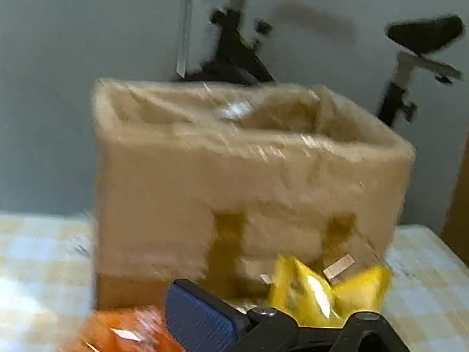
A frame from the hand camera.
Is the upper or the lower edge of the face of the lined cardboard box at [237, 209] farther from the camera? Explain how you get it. Normal (right, down, forward): x=0.23, y=0.39, z=-0.89
Result: lower
